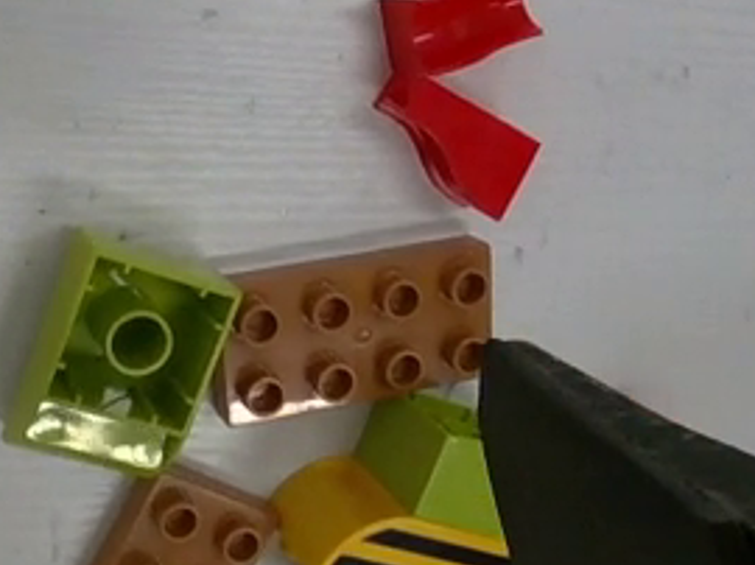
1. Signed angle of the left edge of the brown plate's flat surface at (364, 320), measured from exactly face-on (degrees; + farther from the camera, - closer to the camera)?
-24
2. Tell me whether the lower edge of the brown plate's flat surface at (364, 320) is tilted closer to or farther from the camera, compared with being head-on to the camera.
Farther
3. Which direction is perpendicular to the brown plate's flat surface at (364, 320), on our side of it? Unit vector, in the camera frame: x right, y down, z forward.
(0.40, 0.24, -0.88)
